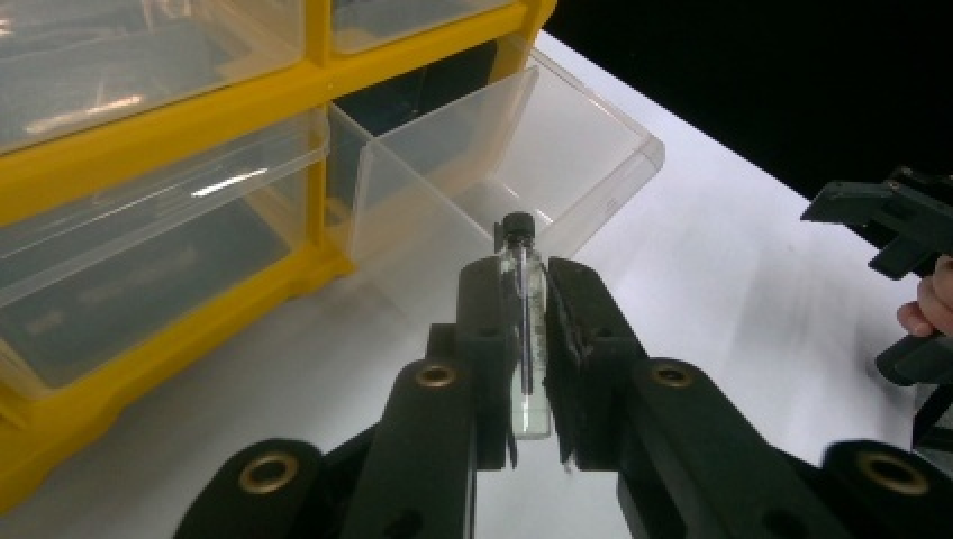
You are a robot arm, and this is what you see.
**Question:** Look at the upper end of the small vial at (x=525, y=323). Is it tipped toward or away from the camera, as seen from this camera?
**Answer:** Away from the camera.

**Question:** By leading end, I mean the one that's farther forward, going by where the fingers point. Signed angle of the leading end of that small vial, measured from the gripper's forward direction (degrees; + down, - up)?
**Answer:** -45

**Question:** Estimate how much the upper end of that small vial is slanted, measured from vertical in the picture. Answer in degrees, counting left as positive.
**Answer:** 4

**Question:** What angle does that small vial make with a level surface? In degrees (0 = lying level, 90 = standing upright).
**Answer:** 9°.

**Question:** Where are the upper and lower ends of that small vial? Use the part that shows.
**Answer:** (x=517, y=213) and (x=534, y=439)

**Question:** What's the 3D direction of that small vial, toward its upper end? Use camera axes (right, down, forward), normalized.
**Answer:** [-0.02, -0.89, 0.46]

